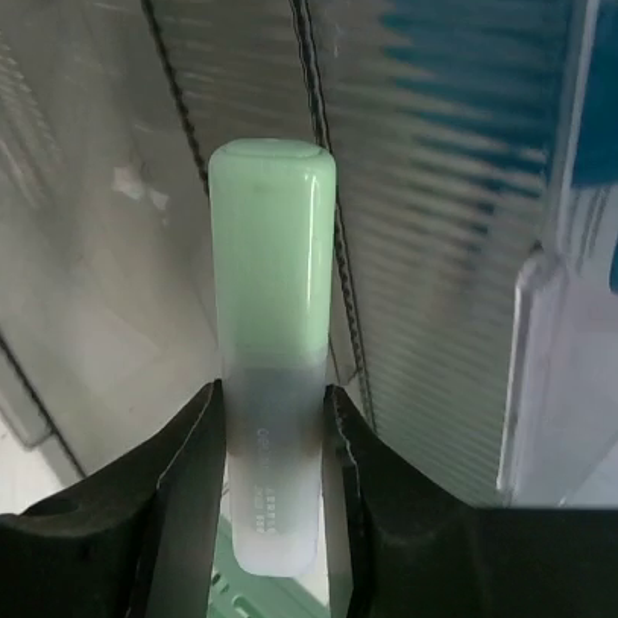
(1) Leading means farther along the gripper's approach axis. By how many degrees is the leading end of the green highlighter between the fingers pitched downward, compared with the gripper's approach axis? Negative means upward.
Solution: -68
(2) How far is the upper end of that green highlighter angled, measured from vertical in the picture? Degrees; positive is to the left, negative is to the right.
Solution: 2
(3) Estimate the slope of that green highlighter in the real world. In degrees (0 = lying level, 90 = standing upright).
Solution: 4°
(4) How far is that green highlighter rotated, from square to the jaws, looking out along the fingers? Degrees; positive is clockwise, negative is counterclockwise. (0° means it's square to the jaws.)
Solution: -1
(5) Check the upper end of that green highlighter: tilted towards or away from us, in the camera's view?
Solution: towards us
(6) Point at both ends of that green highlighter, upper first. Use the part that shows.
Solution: <268, 138> and <280, 578>
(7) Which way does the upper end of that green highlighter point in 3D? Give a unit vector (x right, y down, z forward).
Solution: x=0.01, y=-0.89, z=-0.46
